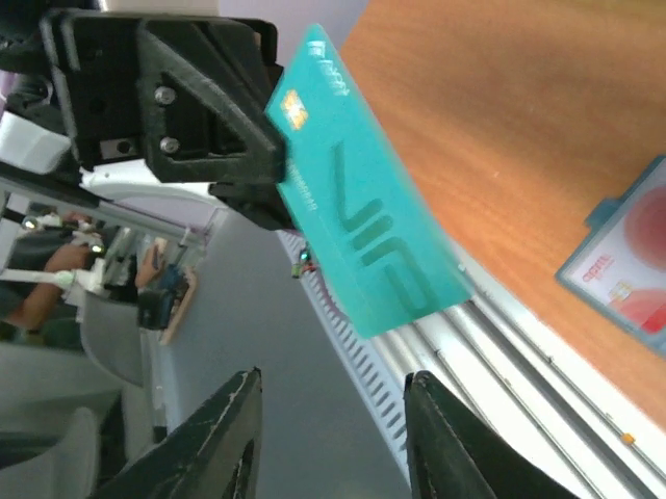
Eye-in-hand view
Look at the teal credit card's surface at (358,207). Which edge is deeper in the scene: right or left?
left

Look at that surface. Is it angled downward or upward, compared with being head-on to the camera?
down

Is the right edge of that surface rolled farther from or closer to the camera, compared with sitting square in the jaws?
closer

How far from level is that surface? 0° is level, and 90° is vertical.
33 degrees

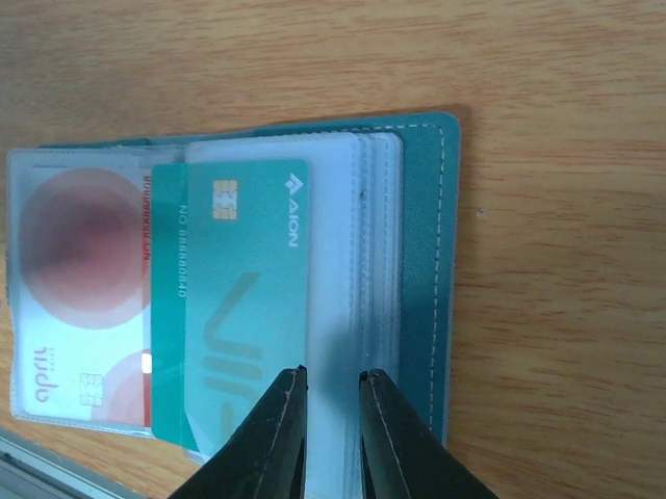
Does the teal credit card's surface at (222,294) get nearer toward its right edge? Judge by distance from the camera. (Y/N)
Y

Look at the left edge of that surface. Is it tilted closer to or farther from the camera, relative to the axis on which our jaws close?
farther

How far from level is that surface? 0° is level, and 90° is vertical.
3 degrees

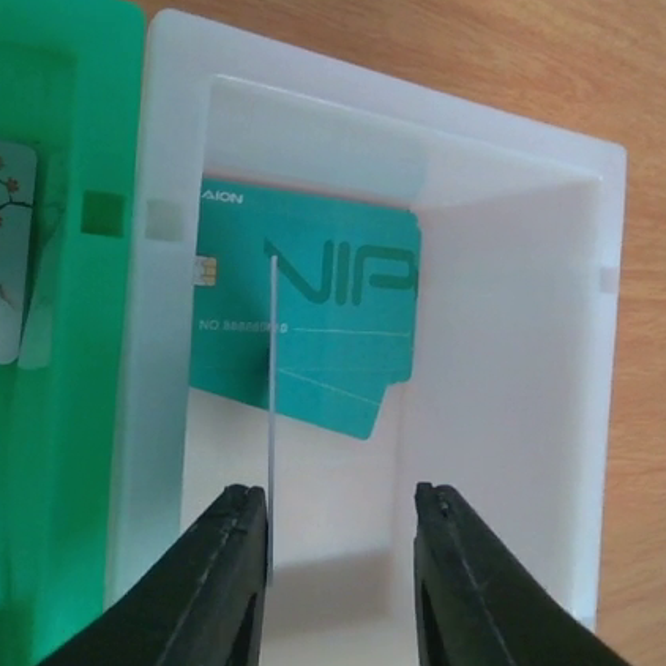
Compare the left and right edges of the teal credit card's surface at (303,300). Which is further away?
right

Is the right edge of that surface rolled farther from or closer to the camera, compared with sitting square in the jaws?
farther

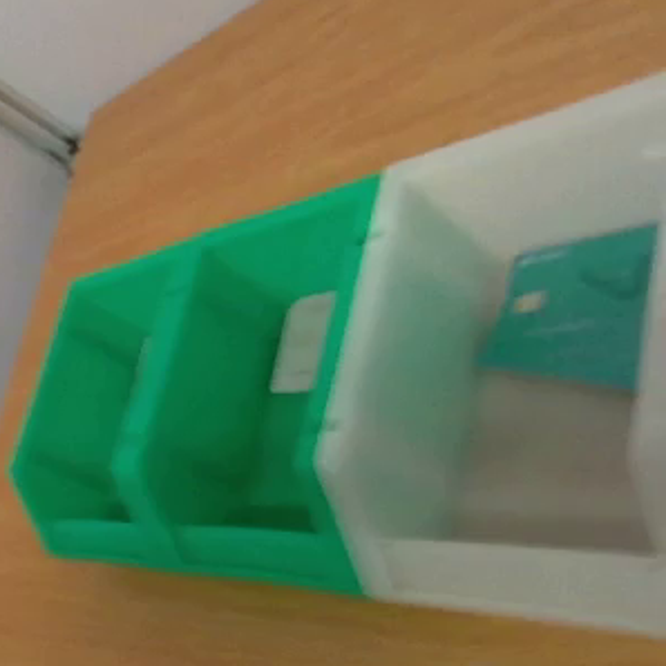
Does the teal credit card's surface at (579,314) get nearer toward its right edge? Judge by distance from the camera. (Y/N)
Y

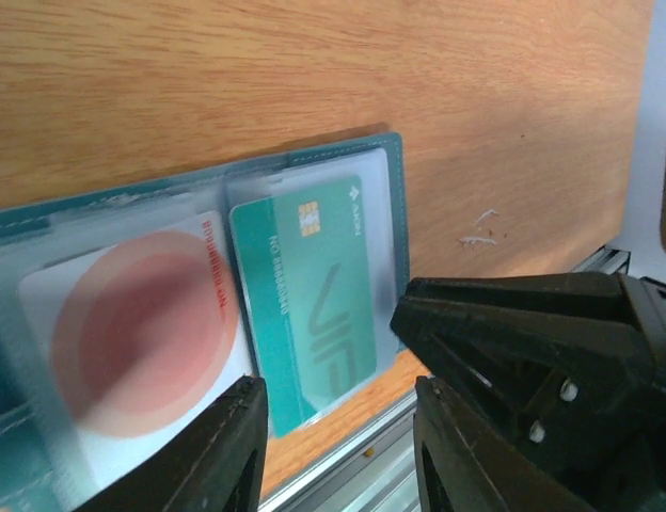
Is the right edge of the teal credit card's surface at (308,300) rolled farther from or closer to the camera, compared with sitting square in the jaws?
farther

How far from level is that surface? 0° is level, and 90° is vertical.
1 degree

